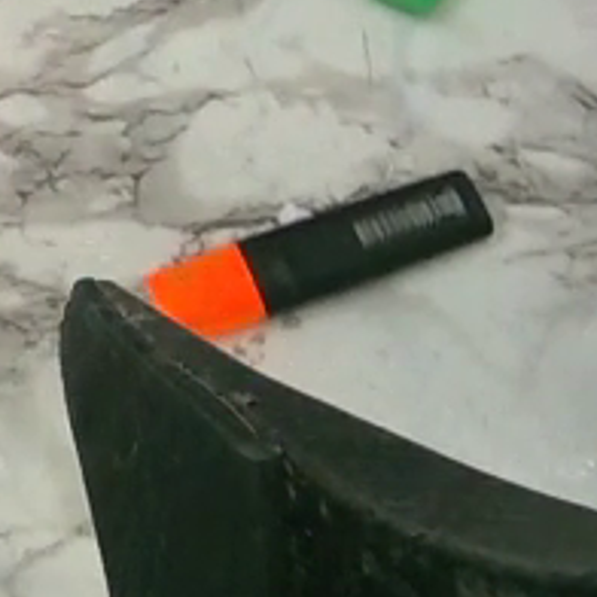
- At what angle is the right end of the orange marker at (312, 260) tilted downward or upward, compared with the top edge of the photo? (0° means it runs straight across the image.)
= 20° upward
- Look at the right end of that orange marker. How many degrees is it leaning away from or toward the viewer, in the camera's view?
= 8° away from the viewer
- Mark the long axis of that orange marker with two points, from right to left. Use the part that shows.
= (481, 199) and (156, 316)
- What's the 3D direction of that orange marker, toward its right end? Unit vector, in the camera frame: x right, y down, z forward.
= [0.92, -0.37, 0.11]
